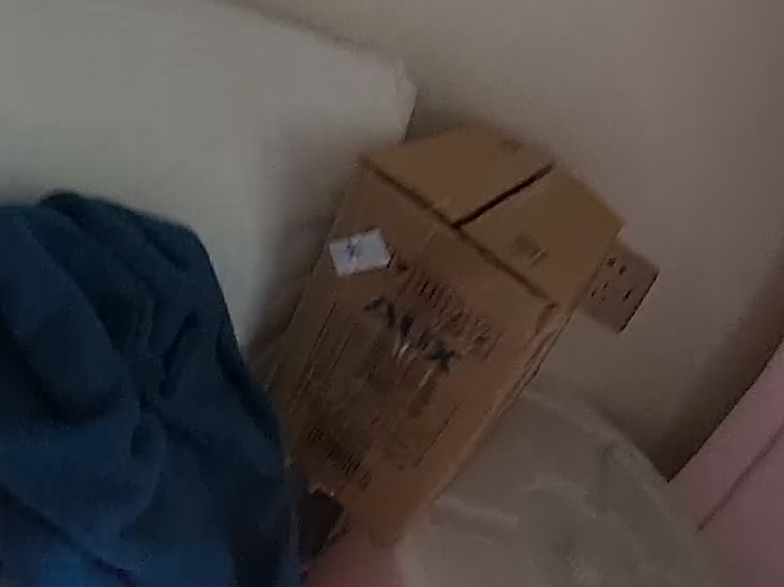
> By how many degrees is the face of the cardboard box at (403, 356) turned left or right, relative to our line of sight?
25 degrees left
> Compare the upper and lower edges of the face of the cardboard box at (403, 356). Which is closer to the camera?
upper
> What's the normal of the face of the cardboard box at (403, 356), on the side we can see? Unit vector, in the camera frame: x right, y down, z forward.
(-0.40, 0.25, -0.88)
